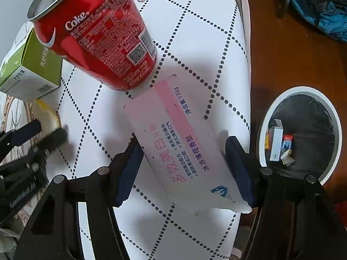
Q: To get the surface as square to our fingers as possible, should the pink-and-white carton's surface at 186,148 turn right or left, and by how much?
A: Turn it right by 8°
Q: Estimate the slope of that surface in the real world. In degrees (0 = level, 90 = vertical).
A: 4°
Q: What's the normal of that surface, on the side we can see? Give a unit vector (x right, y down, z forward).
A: [-0.20, 0.01, -0.98]
